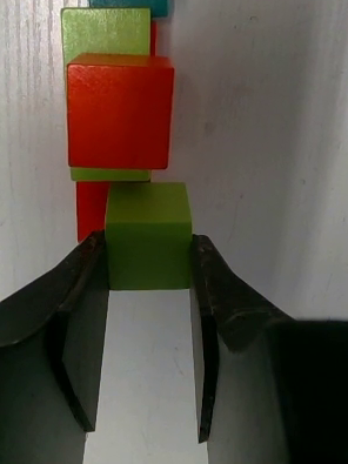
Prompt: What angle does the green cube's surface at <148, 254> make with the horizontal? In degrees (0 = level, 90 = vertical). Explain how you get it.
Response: Normal (right, down, forward): [0.04, 0.50, -0.87]
Up: [0.04, 0.45, -0.89]
Result: 3°

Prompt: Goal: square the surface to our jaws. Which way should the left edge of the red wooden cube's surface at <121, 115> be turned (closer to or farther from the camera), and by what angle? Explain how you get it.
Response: Normal (right, down, forward): [0.07, 0.46, -0.88]
Line between the fingertips: [1.00, 0.00, 0.00]
Result: turn it farther from the camera by 4°

